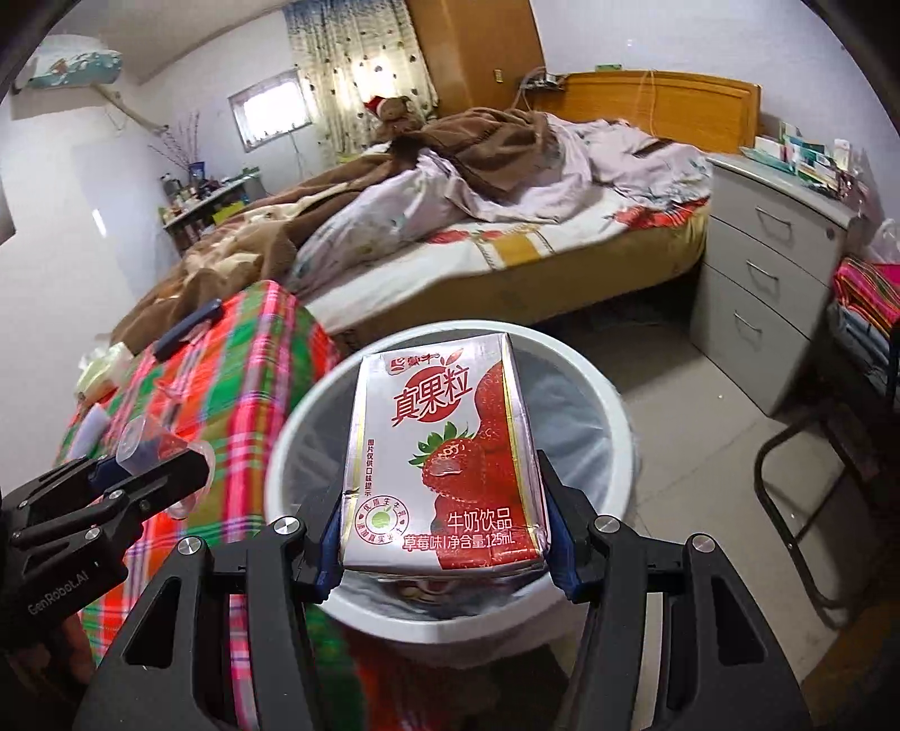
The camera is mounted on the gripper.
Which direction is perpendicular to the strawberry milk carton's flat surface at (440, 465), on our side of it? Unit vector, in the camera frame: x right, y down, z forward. (-0.17, -0.59, -0.79)
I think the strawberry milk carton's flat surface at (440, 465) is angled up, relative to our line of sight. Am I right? Yep
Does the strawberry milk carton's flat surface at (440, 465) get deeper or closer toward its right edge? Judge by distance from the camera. Closer
